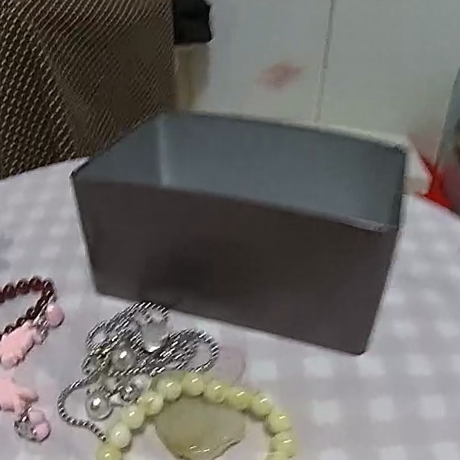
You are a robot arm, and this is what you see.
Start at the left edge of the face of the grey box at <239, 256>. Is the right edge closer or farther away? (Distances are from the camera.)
closer

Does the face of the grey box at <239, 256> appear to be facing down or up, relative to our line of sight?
down

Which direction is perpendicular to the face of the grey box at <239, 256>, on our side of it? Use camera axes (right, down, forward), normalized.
[-0.33, 0.51, -0.80]

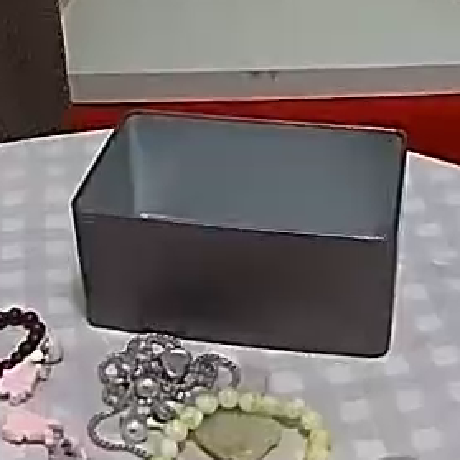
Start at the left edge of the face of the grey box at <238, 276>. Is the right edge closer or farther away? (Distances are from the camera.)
closer

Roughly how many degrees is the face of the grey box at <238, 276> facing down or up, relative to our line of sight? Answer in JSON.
{"direction": "down", "degrees": 38}

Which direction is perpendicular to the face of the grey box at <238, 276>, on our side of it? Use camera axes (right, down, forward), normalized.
[-0.20, 0.56, -0.80]

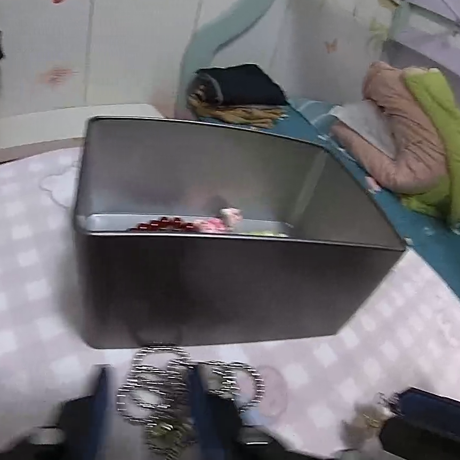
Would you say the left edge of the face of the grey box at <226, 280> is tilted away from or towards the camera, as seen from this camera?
towards

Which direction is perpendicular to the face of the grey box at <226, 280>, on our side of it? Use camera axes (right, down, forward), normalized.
[0.25, 0.66, -0.71]

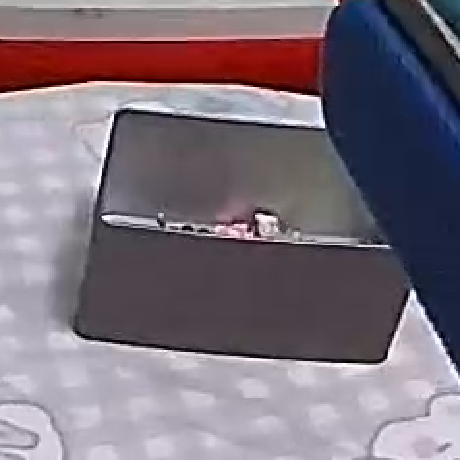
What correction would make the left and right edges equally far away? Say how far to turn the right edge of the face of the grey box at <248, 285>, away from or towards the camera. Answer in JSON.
{"turn": "towards", "degrees": 1}

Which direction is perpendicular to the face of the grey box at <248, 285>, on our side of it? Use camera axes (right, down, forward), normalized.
[0.00, 0.57, -0.82]

